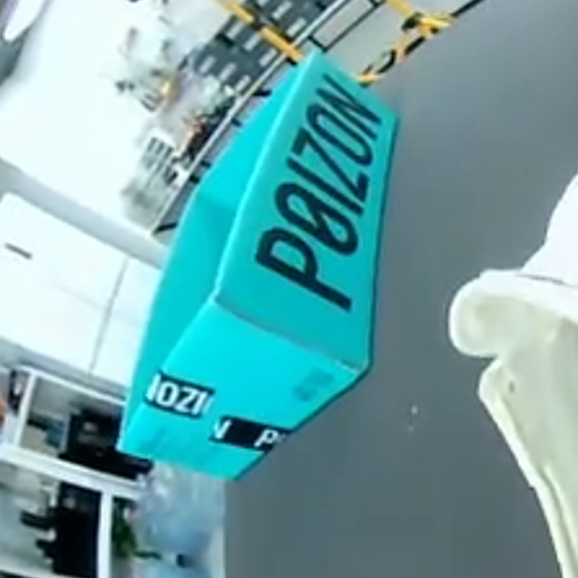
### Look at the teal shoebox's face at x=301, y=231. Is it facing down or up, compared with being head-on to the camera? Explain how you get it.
Normal (right, down, forward): x=0.54, y=-0.50, z=-0.68
Result: up

